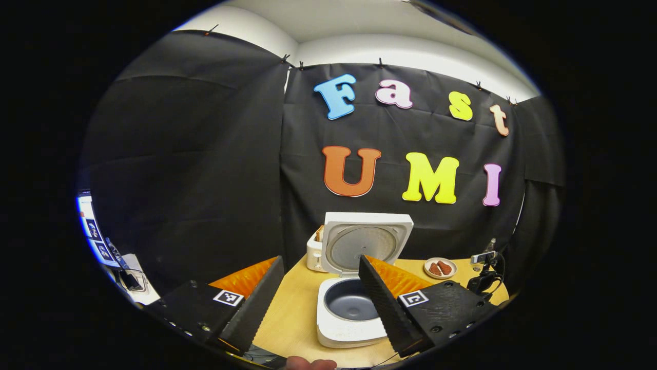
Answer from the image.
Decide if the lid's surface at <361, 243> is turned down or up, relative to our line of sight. Down.
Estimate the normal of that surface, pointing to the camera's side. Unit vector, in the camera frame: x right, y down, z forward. x=0.02, y=0.42, z=-0.91
